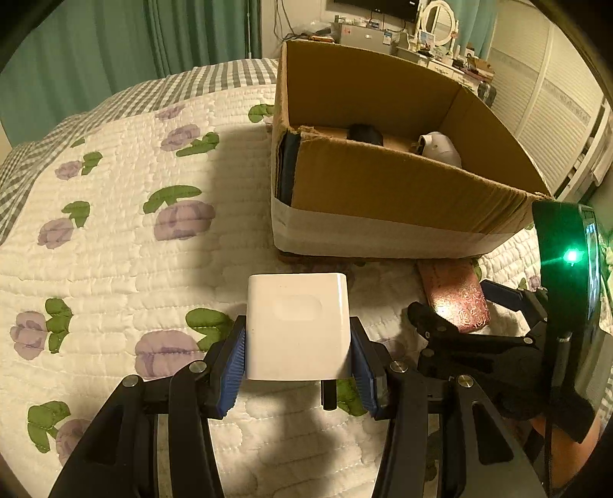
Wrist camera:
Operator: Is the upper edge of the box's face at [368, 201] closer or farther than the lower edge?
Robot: closer
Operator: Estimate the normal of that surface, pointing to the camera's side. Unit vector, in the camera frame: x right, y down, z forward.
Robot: [0.03, 0.86, -0.50]
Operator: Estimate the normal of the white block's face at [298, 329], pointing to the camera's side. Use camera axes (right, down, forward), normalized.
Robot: [0.00, -0.44, -0.90]
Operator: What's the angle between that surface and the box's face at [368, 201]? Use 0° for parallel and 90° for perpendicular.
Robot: 86°
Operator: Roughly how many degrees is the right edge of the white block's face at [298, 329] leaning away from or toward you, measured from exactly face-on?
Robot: 2° toward me
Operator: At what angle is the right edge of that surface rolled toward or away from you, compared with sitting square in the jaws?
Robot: 3° toward me
